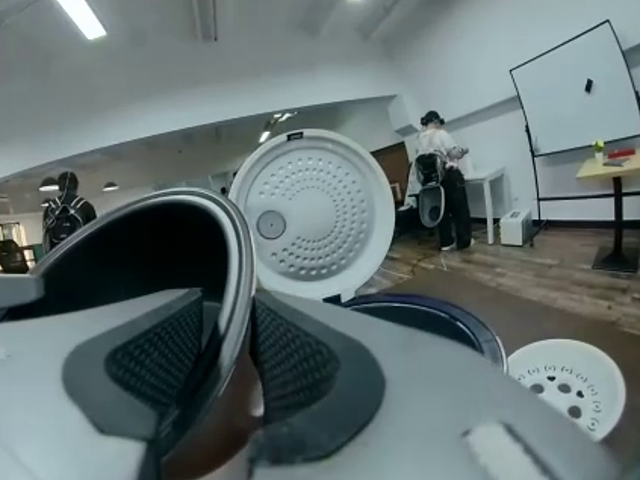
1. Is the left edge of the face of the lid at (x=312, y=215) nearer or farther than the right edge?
nearer
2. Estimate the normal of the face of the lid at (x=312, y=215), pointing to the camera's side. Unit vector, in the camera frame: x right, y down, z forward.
(0.30, 0.13, -0.94)
